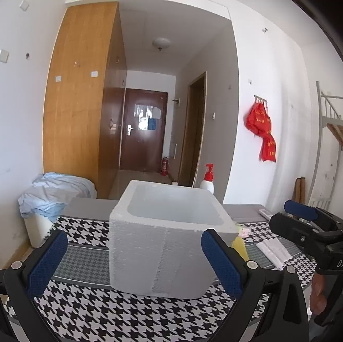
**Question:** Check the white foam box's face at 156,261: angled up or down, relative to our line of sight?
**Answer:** down

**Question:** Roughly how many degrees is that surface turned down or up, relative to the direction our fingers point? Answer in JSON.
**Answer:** {"direction": "down", "degrees": 3}

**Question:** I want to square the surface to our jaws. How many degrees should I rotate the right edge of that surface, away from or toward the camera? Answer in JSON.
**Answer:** {"turn": "away", "degrees": 9}

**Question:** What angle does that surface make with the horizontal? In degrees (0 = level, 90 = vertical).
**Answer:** 90°

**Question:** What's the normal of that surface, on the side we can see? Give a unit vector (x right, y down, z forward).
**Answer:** [0.07, 0.23, -0.97]

